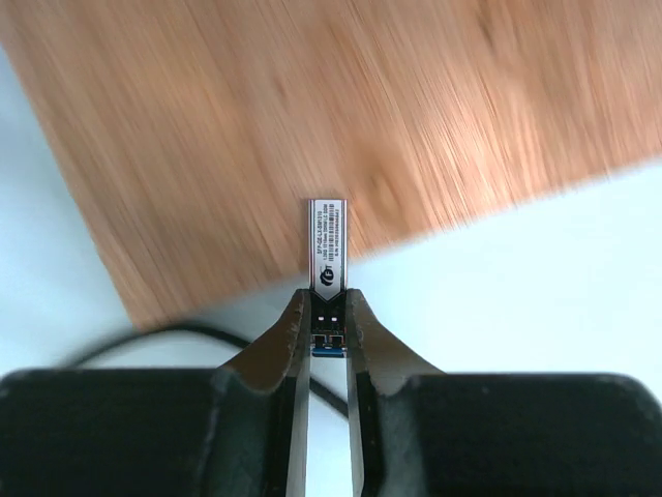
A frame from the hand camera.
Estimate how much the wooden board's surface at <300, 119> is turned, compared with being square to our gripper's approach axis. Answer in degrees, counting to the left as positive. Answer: 4
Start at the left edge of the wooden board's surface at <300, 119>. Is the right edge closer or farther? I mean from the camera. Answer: Closer
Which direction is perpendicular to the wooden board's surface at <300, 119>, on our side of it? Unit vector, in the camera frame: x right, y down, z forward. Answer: [-0.07, 0.23, -0.97]
